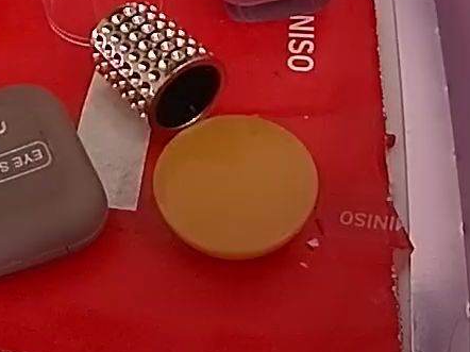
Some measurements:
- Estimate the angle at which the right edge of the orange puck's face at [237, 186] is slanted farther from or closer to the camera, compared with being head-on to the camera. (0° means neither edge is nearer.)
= 0 degrees
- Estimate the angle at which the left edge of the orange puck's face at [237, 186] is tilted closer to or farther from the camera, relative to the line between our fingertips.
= 1 degree closer to the camera
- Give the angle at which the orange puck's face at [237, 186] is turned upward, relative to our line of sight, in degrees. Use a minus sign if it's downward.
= 25
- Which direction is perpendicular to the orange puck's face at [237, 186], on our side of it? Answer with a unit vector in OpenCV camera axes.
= (0.00, -0.43, -0.90)
